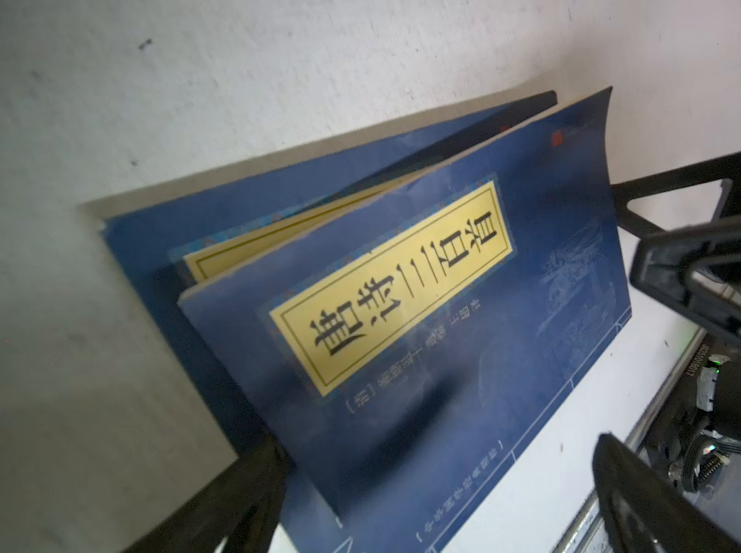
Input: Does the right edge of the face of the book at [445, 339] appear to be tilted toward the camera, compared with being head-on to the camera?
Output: Nope.
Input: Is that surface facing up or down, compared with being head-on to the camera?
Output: Down.
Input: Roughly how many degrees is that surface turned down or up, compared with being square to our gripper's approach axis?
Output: Up by 19 degrees.
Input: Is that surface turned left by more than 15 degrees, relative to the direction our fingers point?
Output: Nope.
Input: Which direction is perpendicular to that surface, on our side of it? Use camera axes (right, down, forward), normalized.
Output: x=0.32, y=0.11, z=-0.94
